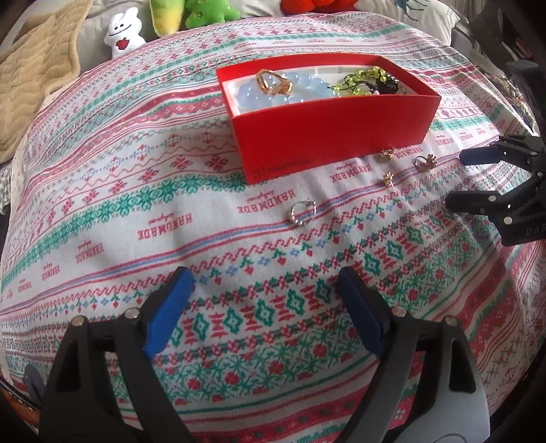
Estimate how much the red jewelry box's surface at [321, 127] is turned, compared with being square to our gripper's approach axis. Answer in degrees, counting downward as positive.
42
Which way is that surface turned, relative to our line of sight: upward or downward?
down
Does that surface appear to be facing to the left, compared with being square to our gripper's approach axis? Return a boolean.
false
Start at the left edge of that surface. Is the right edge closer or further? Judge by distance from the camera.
further
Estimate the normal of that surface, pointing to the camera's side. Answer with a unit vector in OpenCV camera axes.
(0.29, 0.83, -0.48)
